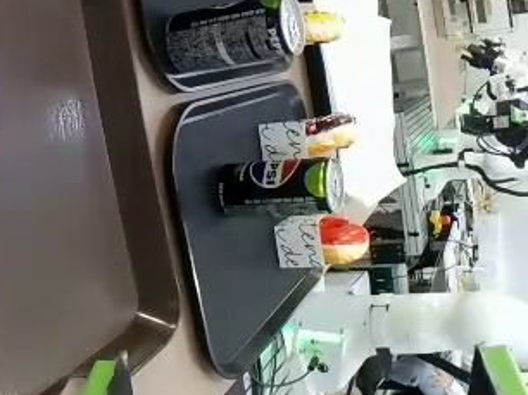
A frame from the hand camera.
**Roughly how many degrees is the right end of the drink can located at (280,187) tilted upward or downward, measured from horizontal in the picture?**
3° upward.

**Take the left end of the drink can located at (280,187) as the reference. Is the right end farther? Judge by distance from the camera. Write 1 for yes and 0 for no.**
0

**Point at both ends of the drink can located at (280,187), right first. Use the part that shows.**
(341,184) and (218,191)

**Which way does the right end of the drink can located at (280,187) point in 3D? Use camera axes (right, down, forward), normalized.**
x=0.82, y=-0.04, z=-0.57

